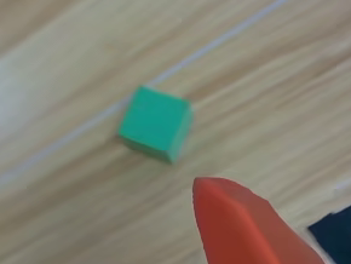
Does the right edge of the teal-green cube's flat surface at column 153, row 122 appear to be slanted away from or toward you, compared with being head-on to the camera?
toward
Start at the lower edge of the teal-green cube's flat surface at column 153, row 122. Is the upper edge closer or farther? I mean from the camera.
farther
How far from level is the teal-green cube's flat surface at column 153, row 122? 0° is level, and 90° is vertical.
2 degrees
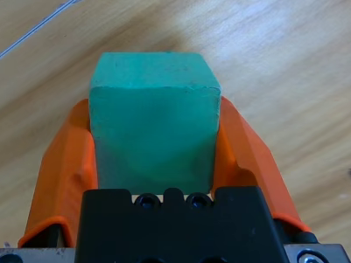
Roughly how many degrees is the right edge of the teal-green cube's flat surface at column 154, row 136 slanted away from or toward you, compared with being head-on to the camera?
4 degrees away
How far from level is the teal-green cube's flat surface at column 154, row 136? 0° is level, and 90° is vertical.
4 degrees
